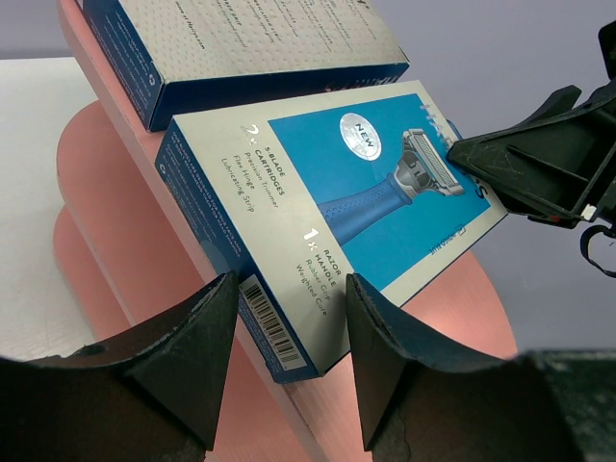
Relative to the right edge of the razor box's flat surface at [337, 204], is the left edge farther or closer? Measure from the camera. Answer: Closer.
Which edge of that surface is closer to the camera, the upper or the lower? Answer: Lower.
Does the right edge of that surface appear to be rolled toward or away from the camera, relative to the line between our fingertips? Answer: Away.
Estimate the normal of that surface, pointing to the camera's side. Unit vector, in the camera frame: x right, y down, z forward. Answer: (0.52, -0.38, -0.77)
